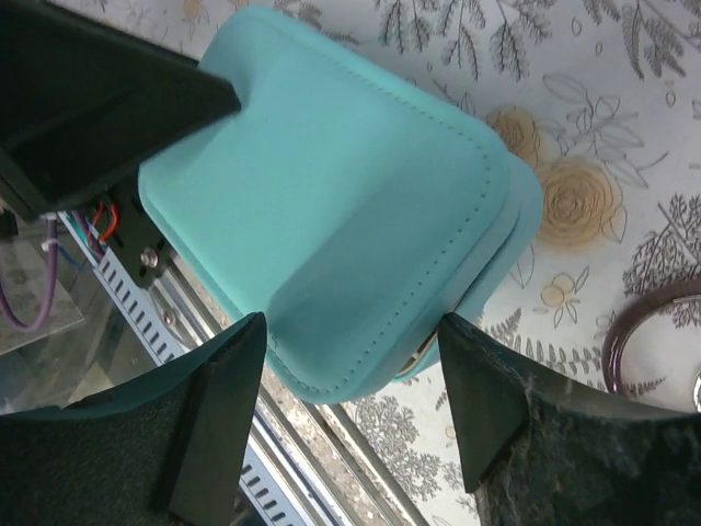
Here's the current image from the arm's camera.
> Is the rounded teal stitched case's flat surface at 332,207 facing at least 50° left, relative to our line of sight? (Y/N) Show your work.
Normal (right, down, forward): x=-0.46, y=-0.14, z=-0.88
Result: N
